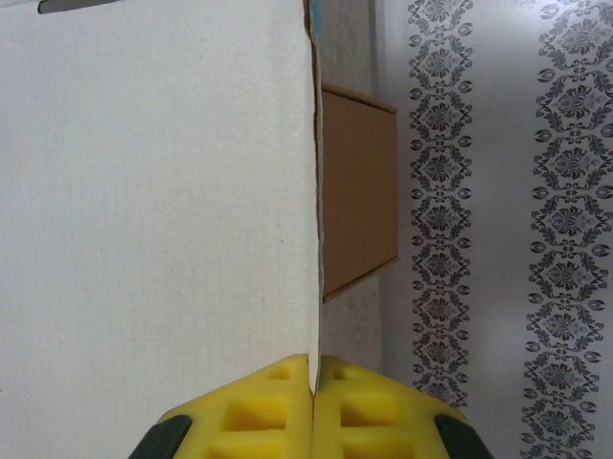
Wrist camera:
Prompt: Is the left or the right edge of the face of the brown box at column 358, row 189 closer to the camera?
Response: Left

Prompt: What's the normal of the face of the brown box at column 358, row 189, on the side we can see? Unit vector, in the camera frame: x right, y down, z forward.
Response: (0.83, 0.04, -0.55)

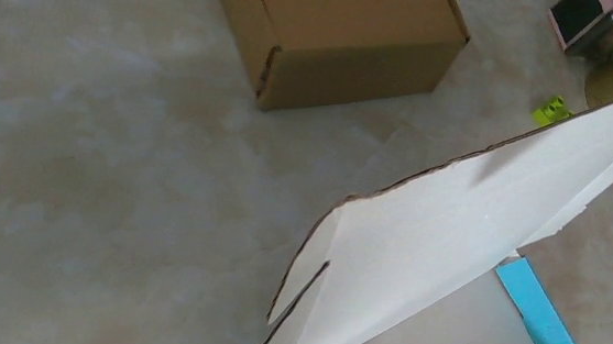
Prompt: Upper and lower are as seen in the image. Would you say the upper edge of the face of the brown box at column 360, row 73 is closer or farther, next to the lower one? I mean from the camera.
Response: Closer

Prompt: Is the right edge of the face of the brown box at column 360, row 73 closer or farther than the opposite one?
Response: Farther

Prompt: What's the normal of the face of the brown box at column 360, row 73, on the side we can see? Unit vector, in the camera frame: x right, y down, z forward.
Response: (0.37, 0.81, -0.46)

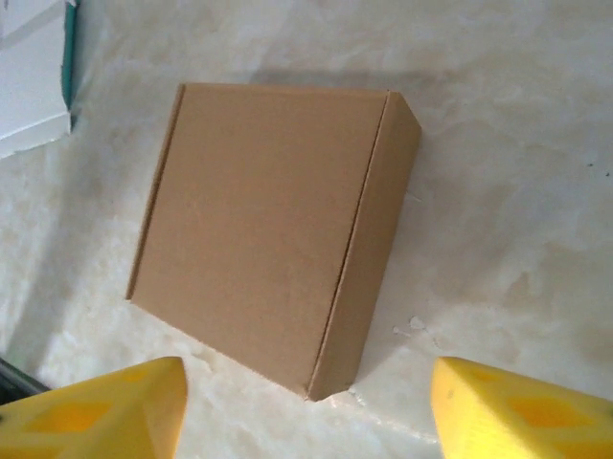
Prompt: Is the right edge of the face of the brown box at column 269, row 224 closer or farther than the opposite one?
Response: Closer

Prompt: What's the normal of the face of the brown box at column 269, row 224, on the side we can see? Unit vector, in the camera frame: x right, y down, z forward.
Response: (-0.49, -0.12, -0.86)

